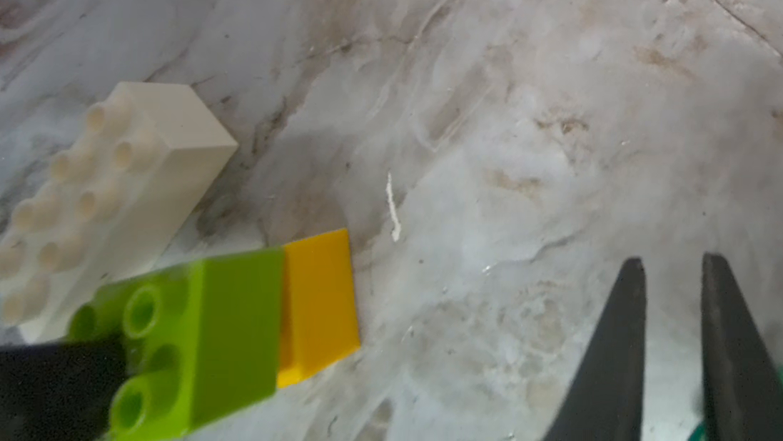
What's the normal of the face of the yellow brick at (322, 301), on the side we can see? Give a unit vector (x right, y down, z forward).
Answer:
[0.70, -0.18, -0.69]
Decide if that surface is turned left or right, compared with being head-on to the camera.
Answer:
right
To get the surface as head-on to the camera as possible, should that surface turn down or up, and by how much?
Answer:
turn it 9° down
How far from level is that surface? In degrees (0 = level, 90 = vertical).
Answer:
86°
